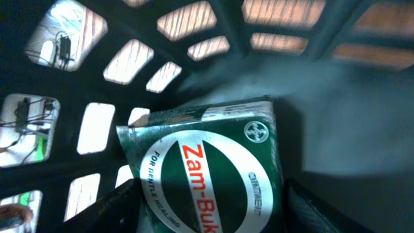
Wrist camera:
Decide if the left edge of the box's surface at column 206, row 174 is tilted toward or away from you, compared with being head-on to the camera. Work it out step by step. Normal (right, down, forward): x=-0.21, y=0.25, z=-0.95
Result: away from me
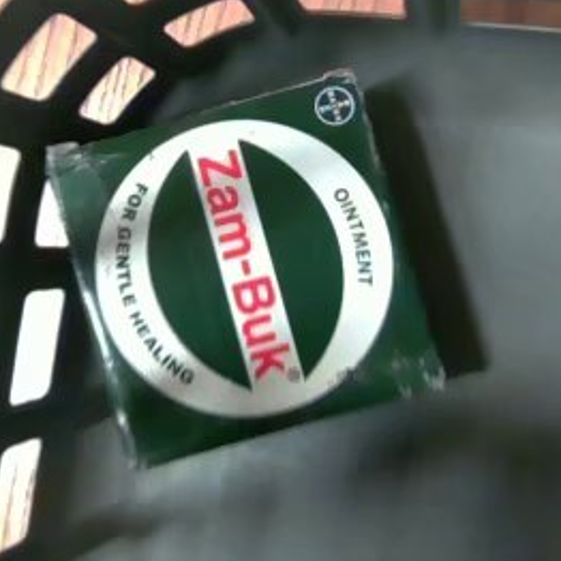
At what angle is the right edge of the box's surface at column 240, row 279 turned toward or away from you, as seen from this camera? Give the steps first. Normal (right, down, forward): x=0.06, y=-0.06, z=-1.00
Result: 0°
